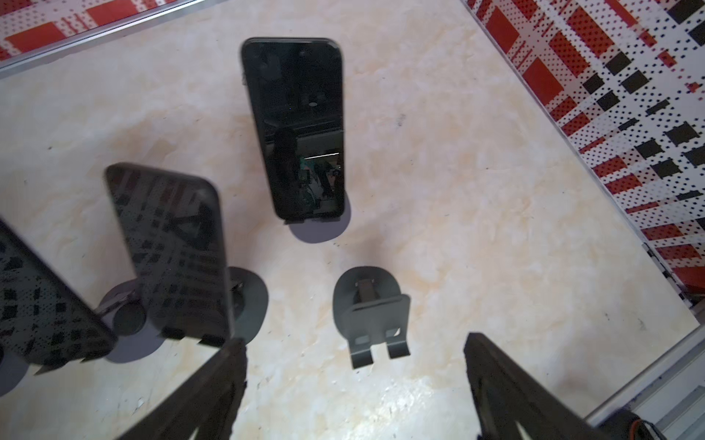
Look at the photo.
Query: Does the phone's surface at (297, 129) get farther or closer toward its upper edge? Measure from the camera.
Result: closer
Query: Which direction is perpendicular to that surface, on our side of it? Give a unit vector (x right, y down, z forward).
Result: [0.11, 0.63, -0.77]
